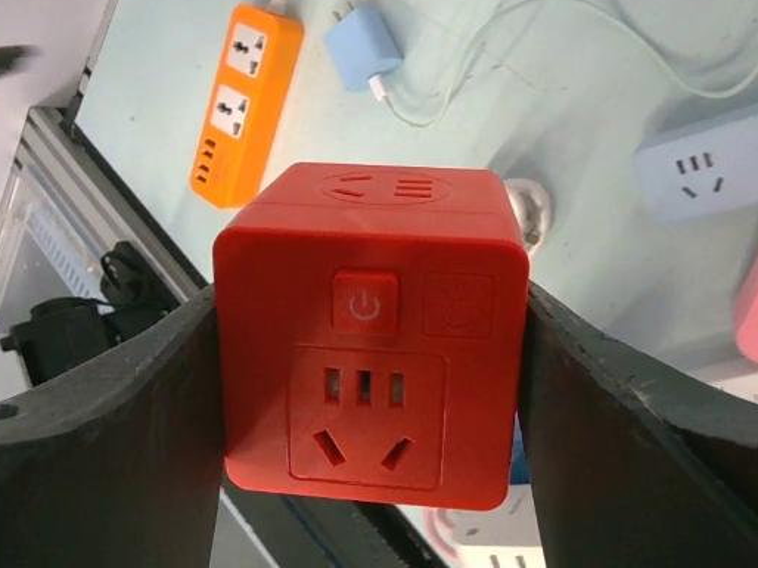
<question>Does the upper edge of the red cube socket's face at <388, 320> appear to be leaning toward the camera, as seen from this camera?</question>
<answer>Yes.</answer>
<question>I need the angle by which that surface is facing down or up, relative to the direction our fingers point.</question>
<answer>39 degrees up.</answer>
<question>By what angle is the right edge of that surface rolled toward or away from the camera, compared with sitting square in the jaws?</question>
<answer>6 degrees toward the camera.</answer>
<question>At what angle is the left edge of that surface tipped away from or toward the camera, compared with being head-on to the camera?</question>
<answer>6 degrees away from the camera.</answer>
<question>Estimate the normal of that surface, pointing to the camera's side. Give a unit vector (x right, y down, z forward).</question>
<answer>(-0.10, 0.30, -0.95)</answer>
